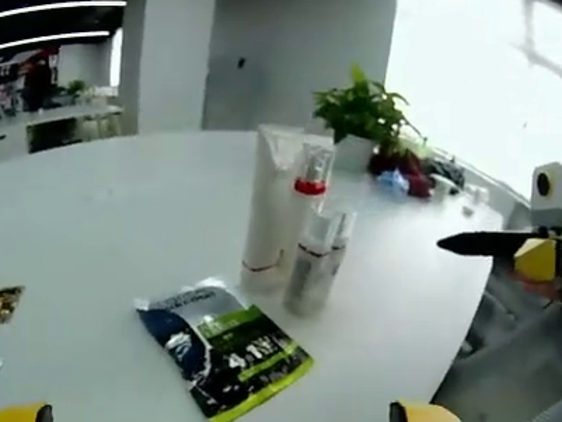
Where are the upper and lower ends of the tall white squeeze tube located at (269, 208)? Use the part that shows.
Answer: (281, 127) and (256, 290)
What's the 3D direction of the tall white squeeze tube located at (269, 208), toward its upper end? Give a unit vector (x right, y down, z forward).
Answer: [0.17, -0.91, -0.37]
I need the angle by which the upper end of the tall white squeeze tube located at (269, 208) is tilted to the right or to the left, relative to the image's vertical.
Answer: 9 deg to the right
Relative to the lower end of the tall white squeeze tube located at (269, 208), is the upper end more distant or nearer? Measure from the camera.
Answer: nearer
